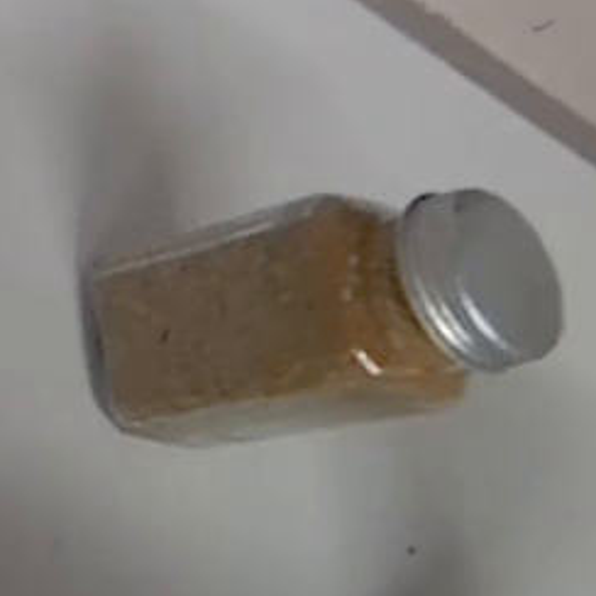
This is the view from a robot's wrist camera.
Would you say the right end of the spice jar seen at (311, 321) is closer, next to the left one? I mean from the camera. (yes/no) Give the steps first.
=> Ends: right (554, 269); left (93, 369)
Axis, left to right (right, down, forward): (0.85, -0.25, -0.47)
Result: Yes
